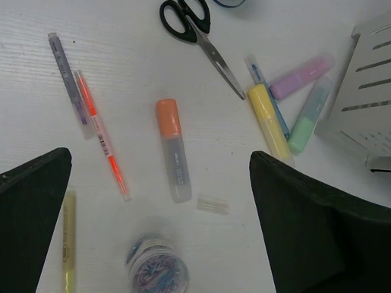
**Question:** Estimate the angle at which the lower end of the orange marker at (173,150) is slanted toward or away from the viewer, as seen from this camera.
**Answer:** 7° away

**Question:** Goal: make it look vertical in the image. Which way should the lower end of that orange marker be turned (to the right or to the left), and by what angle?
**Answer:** turn it 11° left

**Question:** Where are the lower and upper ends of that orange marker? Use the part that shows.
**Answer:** (183,202) and (163,99)

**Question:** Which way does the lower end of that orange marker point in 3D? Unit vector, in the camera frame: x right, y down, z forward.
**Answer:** [0.18, 0.98, 0.13]

